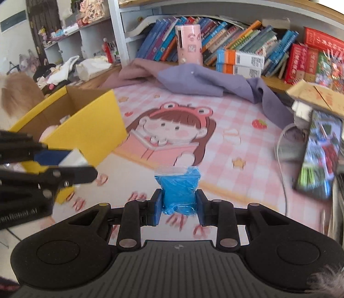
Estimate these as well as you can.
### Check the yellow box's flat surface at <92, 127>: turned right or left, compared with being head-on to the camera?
right

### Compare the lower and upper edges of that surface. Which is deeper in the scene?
lower

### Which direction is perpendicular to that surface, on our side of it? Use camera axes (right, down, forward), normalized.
(0.83, 0.31, -0.46)

